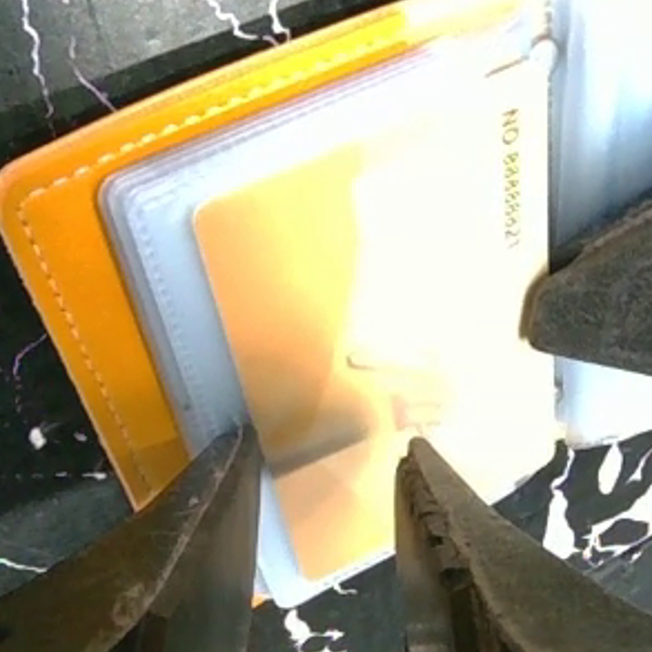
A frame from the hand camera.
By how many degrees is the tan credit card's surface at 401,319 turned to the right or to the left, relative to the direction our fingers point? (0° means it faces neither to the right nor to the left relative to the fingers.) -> To the right by 26°.
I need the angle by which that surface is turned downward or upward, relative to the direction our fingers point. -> Upward by 17°.
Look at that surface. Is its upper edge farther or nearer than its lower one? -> Nearer.
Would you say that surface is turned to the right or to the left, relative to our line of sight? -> To the right.
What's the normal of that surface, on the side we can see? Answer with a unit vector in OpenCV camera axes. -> x=0.42, y=0.50, z=-0.76
